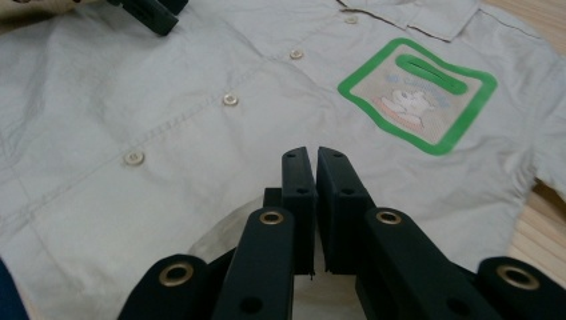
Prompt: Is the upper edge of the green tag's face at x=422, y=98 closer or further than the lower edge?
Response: further

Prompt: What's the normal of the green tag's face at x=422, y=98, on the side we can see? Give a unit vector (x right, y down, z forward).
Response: [0.01, -0.54, -0.84]

